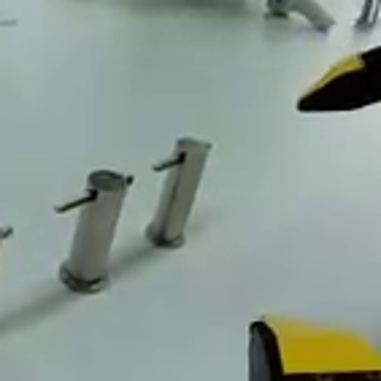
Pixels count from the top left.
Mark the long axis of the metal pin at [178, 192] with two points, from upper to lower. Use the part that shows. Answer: [194, 138] and [161, 245]
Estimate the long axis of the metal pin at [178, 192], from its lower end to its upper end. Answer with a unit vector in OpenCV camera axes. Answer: [0.27, -0.85, -0.46]
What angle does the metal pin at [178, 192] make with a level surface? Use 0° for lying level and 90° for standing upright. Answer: 87 degrees
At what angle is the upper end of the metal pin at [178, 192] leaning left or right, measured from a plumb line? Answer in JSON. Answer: {"direction": "none", "degrees": 0}
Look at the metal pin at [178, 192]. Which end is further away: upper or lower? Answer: the lower end
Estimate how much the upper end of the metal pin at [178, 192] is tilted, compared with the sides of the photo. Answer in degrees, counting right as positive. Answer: 17
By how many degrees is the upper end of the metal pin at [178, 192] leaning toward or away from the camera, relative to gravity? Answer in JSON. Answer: {"direction": "away", "degrees": 3}
